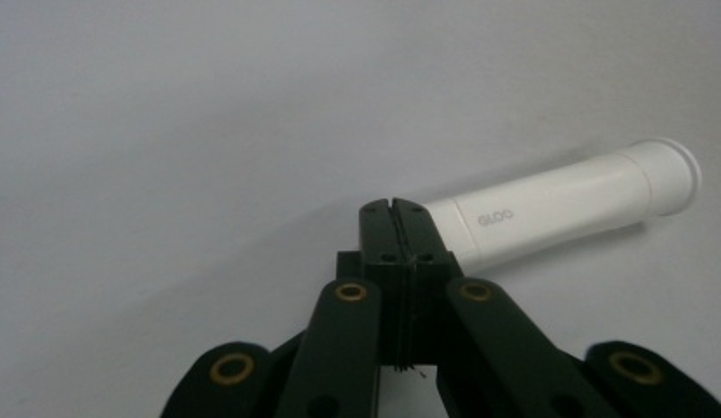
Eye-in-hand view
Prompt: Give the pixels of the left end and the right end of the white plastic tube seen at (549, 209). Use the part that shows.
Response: (438, 244) and (696, 163)

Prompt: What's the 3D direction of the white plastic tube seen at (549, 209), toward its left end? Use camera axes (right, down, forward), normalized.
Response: (-0.95, 0.27, -0.15)

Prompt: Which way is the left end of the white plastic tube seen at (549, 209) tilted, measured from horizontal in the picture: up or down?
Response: down

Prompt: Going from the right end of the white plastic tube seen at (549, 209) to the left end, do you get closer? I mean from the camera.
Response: yes

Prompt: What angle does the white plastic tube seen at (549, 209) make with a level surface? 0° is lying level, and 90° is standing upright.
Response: 7°

